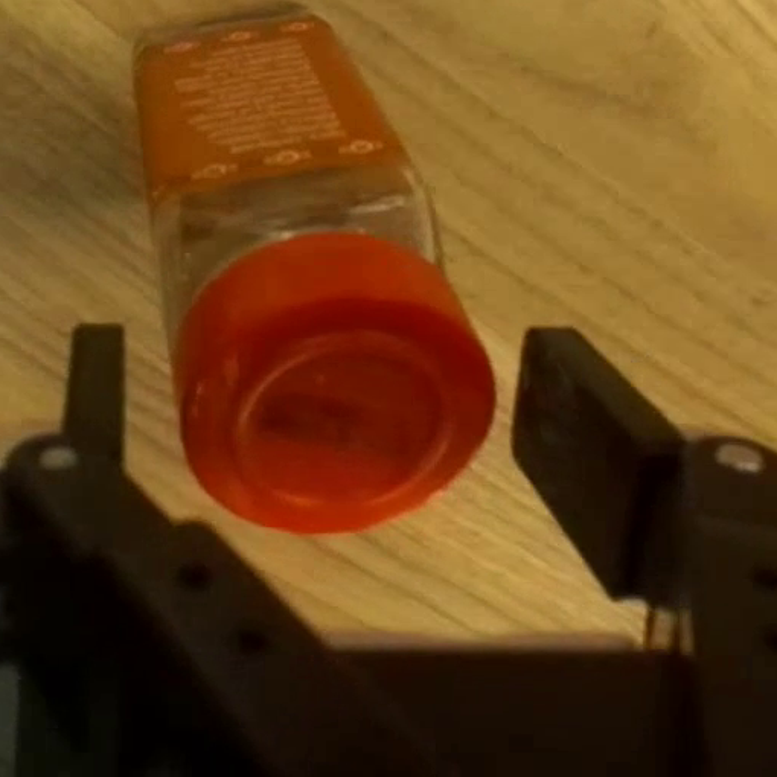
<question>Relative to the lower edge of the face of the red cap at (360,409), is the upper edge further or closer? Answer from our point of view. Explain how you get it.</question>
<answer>Normal (right, down, forward): (0.22, 0.63, -0.74)
Result: Closer</answer>
